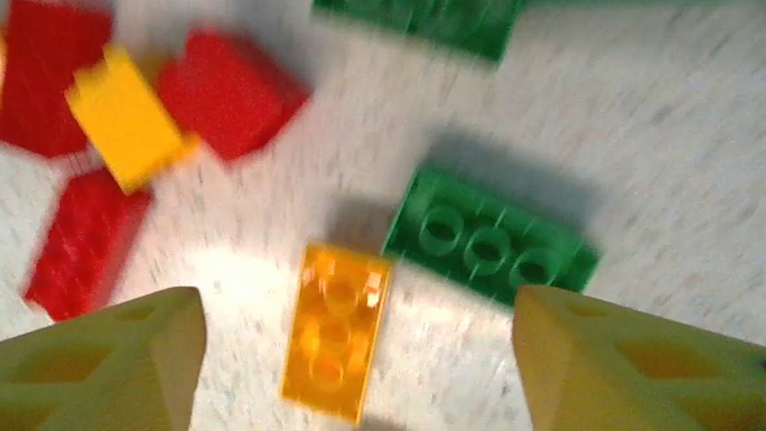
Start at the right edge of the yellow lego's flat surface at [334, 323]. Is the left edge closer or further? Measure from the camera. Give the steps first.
Normal (right, down, forward): (-0.17, 0.33, -0.93)
Result: further
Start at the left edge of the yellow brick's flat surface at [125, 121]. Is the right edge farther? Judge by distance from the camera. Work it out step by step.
Normal (right, down, forward): (-0.18, 0.30, -0.94)
Result: no
